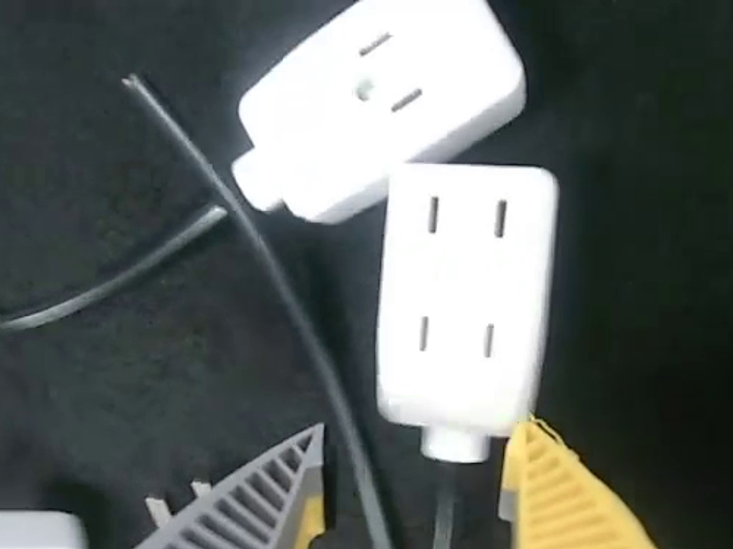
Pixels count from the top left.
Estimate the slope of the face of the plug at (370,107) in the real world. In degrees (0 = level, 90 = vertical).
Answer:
2 degrees
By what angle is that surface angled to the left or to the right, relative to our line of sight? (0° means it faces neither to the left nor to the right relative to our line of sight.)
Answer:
16 degrees left
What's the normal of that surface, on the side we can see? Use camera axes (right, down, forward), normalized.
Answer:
(-0.28, 0.02, -0.96)
